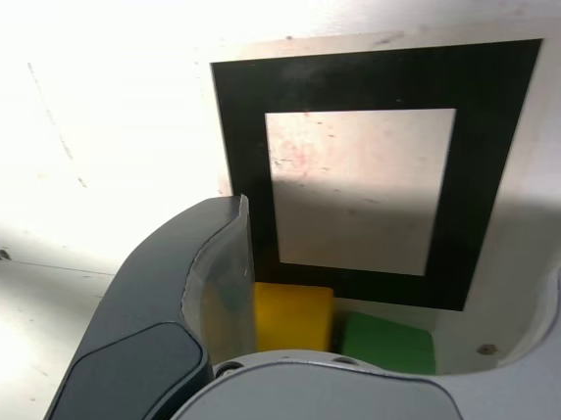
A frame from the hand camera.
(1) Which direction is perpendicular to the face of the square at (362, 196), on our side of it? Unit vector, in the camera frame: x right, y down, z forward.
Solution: x=-0.22, y=0.53, z=-0.82
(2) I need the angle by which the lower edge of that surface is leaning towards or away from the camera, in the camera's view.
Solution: 30 degrees away from the camera
